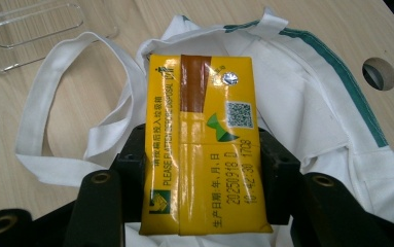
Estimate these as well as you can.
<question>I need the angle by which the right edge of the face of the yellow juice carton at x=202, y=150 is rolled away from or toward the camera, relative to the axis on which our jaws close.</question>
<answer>2° toward the camera</answer>
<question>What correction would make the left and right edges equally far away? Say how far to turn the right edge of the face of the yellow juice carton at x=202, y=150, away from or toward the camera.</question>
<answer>turn it 5° toward the camera</answer>
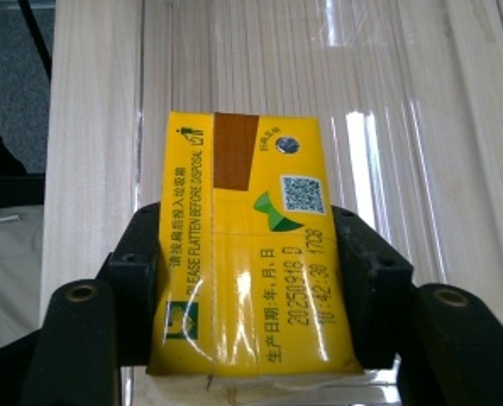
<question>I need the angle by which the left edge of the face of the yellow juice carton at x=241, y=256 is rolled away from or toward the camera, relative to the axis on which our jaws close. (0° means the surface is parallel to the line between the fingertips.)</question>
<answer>1° toward the camera</answer>
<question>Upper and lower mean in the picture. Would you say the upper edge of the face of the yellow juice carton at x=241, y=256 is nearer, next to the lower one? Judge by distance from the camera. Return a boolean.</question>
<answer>false</answer>
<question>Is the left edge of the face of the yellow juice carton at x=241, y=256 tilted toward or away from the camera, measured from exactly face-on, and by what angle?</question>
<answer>7° toward the camera</answer>
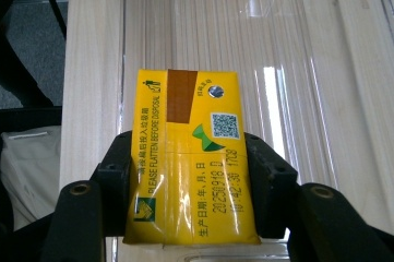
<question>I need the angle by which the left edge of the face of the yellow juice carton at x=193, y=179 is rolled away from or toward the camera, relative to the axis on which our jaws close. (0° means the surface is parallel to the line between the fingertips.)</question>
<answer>1° toward the camera</answer>
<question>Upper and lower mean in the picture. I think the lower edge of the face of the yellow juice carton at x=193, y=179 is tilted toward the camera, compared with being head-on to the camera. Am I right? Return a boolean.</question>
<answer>true</answer>
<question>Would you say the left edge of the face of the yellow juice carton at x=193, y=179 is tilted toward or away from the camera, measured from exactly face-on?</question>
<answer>toward the camera</answer>
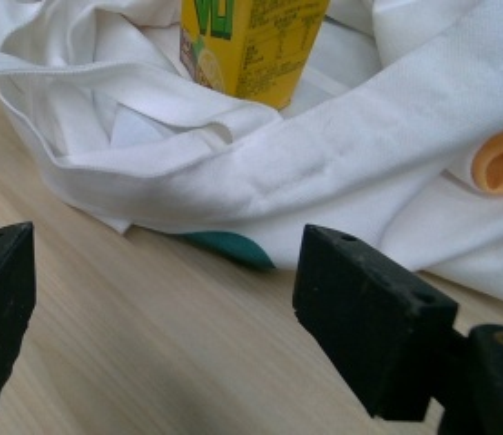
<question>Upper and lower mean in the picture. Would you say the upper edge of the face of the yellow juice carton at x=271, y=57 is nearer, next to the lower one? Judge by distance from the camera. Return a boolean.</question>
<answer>true</answer>
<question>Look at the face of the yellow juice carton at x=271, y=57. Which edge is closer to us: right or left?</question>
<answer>the left edge</answer>
